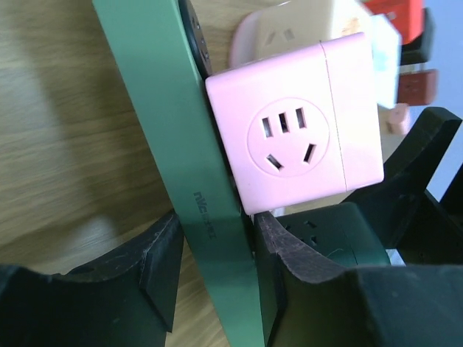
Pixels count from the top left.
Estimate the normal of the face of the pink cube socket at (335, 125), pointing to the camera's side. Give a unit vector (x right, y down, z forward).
(-0.01, 0.36, -0.93)
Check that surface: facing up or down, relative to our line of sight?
down
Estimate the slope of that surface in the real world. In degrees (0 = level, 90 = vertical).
48 deg
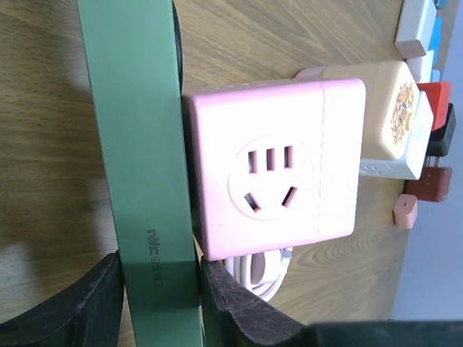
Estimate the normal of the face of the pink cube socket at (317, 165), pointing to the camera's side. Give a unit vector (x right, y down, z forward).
(0.30, 0.20, -0.93)
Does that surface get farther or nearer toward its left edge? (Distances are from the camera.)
nearer
